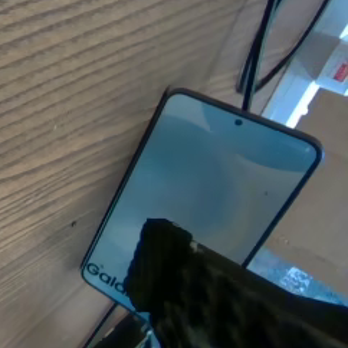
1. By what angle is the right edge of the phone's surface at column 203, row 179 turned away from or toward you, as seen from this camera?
toward by 6 degrees
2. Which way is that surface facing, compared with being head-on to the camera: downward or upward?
down
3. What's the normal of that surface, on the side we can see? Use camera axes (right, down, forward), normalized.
(-0.14, 0.36, -0.92)
